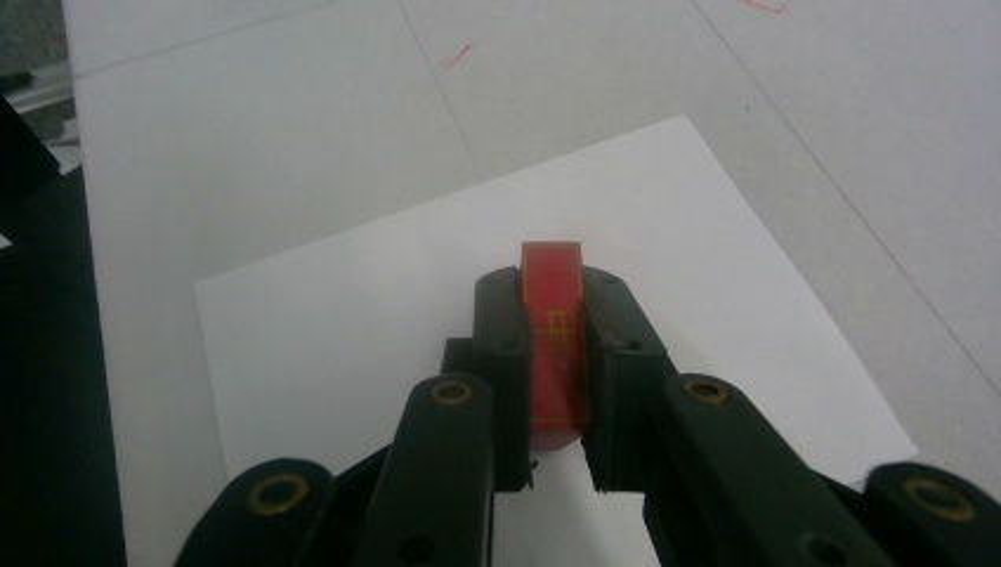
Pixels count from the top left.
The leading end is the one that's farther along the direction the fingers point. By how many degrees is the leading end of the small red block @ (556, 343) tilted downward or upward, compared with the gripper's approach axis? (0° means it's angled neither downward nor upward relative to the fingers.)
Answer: 49 deg up
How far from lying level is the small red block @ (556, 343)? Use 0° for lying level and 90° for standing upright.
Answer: 1 deg
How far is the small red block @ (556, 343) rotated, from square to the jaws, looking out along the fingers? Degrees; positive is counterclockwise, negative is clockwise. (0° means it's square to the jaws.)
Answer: 2
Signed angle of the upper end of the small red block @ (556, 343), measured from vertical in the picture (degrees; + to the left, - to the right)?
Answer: 4
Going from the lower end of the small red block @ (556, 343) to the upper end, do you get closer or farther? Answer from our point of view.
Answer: farther
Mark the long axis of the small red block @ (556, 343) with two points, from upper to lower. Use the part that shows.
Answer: (550, 241) and (563, 450)
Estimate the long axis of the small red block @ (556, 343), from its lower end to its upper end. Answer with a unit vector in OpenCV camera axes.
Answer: x=-0.02, y=-0.92, z=0.38
